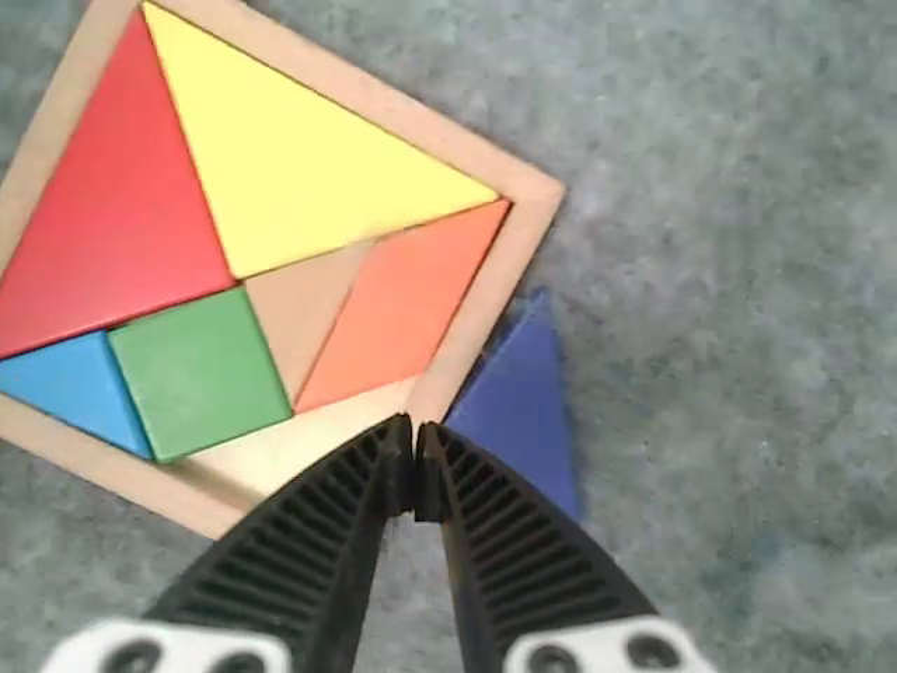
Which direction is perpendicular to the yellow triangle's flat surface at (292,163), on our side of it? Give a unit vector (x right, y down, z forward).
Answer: x=0.02, y=0.06, z=-1.00
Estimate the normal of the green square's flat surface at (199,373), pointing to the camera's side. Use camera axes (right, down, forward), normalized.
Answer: x=0.02, y=0.08, z=-1.00
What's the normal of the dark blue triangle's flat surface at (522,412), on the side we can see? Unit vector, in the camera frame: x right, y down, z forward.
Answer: x=0.01, y=0.07, z=-1.00
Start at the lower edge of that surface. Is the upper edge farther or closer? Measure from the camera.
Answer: Closer.
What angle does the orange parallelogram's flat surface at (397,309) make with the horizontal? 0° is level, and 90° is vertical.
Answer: 3 degrees.
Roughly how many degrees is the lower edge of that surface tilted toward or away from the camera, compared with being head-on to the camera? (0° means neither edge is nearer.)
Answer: Away by 2 degrees.
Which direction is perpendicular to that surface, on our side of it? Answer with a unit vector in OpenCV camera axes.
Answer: x=0.03, y=0.08, z=-1.00
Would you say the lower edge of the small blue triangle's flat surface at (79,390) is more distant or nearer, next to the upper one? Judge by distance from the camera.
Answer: More distant.
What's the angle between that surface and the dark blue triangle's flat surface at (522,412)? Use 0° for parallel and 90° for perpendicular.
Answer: 2 degrees.
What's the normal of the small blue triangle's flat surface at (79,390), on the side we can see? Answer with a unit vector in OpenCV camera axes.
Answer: x=0.00, y=0.10, z=-0.99
